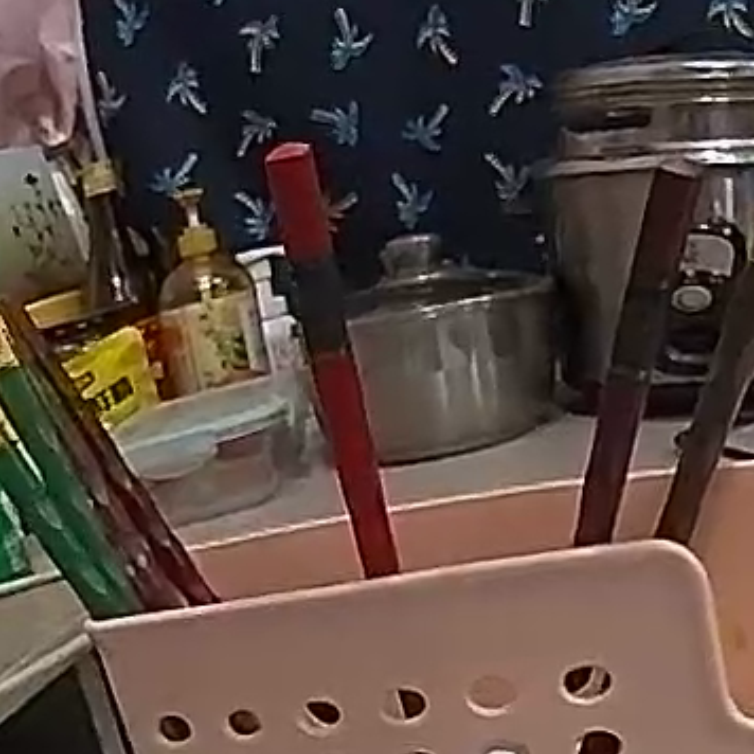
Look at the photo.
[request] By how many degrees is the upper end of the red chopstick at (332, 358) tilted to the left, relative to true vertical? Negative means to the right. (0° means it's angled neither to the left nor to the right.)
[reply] 1
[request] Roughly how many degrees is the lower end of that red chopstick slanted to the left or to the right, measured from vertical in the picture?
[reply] 12 degrees to the right.
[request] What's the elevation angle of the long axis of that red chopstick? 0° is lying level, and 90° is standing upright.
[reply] 75 degrees.
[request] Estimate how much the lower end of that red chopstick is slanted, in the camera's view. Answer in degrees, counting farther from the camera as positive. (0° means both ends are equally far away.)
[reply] 21
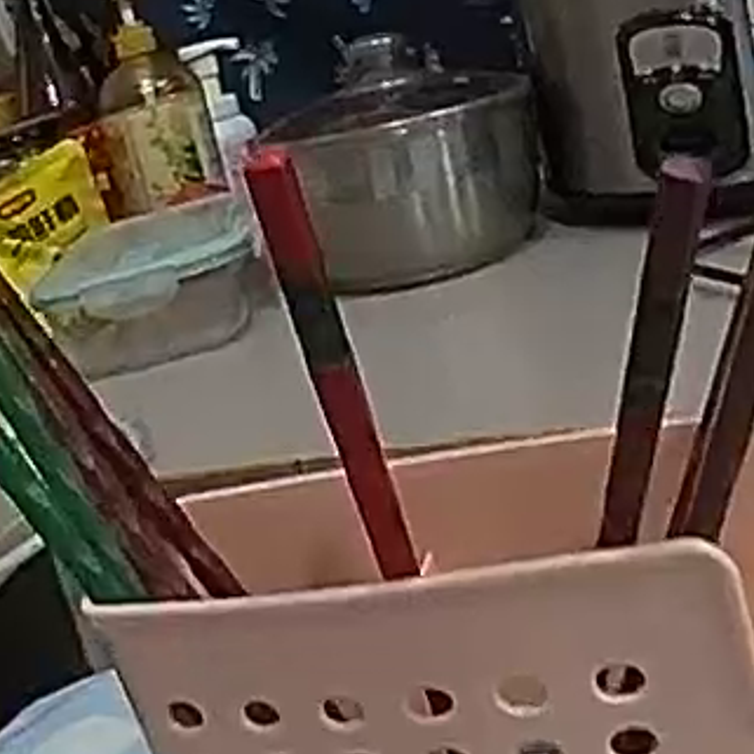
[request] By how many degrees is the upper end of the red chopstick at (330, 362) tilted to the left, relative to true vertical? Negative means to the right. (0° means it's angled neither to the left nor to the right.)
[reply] 2
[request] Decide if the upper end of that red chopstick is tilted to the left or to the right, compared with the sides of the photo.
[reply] To the left.
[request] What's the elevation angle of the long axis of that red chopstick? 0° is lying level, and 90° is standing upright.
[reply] 74 degrees.
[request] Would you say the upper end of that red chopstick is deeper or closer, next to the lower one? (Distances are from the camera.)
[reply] Closer.
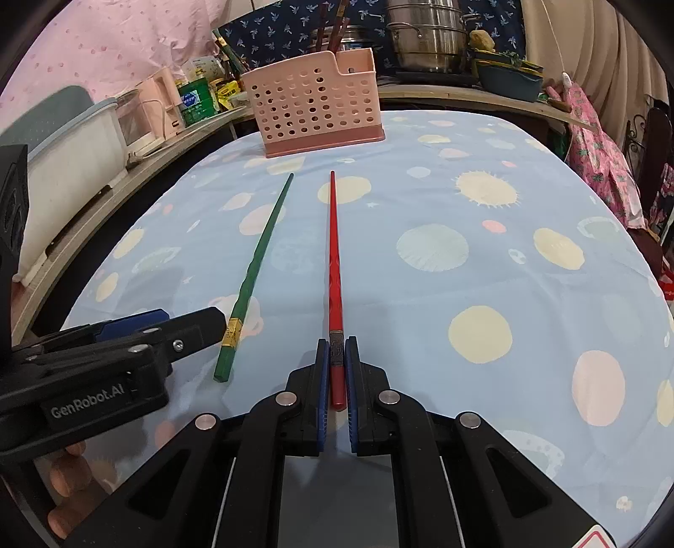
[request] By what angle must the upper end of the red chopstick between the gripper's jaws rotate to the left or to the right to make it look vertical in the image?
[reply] Turn it 1 degree to the right.
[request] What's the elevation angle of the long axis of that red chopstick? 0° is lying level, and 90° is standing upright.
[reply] 1 degree.
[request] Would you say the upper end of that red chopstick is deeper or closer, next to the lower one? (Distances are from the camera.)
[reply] Deeper.
